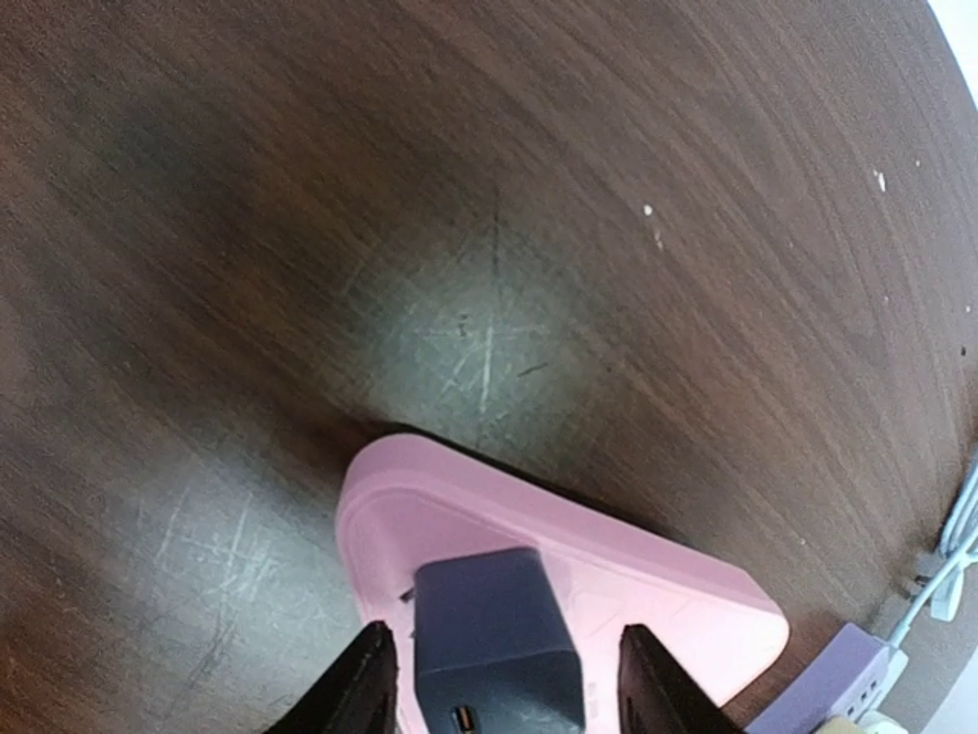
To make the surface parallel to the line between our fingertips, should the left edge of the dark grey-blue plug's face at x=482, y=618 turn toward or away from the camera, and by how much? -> turn it toward the camera by 6°
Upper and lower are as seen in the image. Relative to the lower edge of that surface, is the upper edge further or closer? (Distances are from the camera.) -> further
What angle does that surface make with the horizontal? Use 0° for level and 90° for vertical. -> 89°
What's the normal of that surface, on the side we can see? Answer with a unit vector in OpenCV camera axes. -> x=-0.12, y=-0.97, z=-0.21
